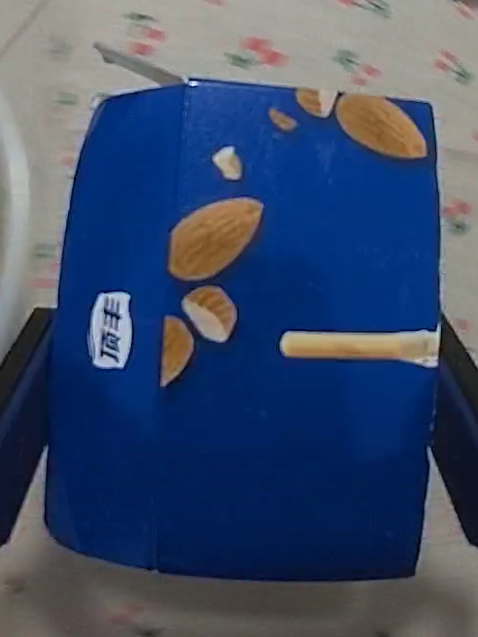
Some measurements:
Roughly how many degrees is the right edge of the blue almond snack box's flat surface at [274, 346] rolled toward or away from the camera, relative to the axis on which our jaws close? 3° toward
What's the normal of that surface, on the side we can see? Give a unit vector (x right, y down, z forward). x=-0.04, y=-0.02, z=-1.00
